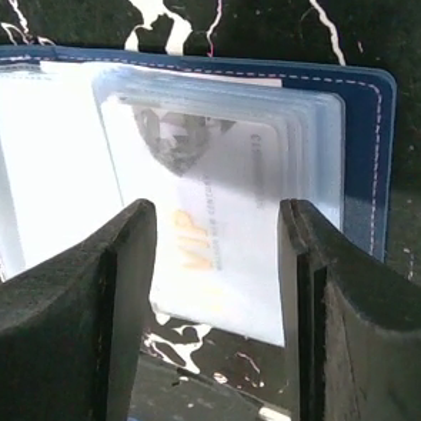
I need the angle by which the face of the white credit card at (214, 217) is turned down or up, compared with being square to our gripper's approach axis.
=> Up by 17 deg
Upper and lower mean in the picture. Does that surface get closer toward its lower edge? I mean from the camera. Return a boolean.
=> False
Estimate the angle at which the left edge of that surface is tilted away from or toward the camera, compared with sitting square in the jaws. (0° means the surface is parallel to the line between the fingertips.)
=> Away from the camera by 20 deg
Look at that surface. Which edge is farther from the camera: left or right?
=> The left edge
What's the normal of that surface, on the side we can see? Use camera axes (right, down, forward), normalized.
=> x=-0.37, y=0.60, z=-0.71
